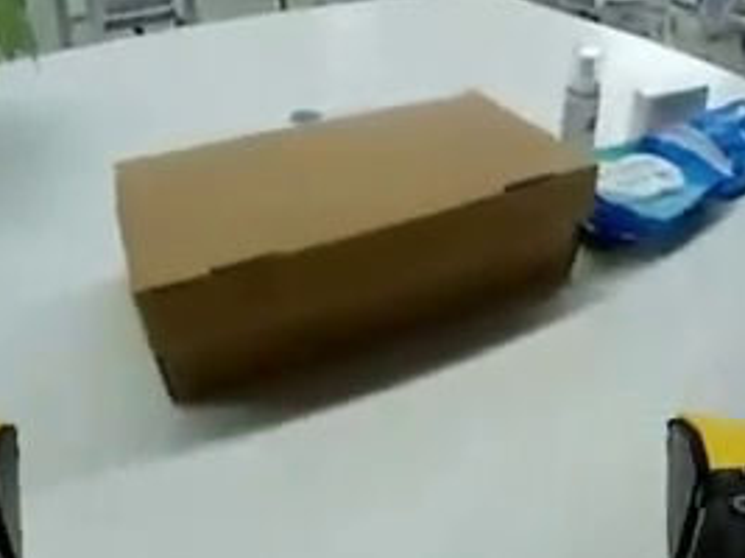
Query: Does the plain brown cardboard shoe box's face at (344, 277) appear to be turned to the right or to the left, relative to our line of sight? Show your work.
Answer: Normal (right, down, forward): (0.42, 0.58, -0.70)
Result: right
